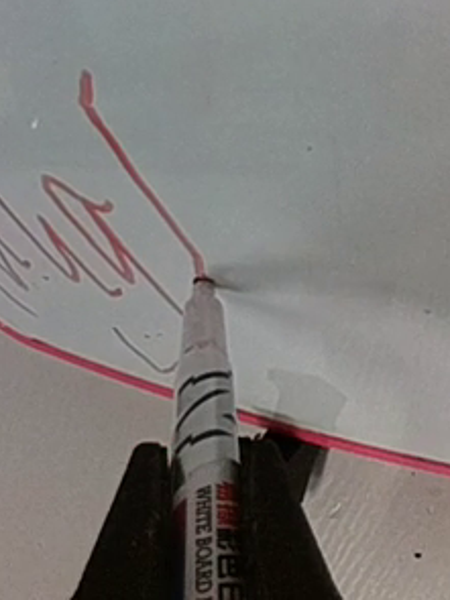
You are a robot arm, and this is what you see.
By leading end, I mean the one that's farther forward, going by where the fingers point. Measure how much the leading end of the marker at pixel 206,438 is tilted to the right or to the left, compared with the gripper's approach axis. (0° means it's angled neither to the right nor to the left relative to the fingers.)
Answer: 1 degree left
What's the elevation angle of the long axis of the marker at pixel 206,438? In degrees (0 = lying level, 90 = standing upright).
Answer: 41 degrees
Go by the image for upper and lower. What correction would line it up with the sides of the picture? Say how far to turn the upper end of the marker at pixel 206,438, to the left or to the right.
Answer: turn it 1 degree right
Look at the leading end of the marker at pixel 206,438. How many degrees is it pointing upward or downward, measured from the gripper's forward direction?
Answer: 15 degrees down
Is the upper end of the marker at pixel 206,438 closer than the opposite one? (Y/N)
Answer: N
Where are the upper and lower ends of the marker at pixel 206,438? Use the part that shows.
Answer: 205,277 and 208,599
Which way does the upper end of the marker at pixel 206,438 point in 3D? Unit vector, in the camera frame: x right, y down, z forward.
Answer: [-0.03, -0.44, 0.90]
